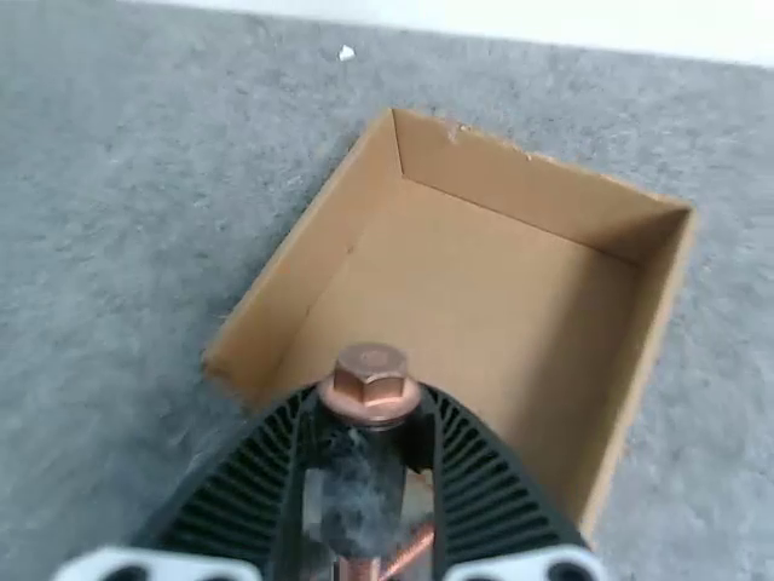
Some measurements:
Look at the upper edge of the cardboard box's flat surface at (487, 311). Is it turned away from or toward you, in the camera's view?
away

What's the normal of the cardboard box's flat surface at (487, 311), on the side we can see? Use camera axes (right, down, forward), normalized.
[-0.08, -0.49, -0.87]

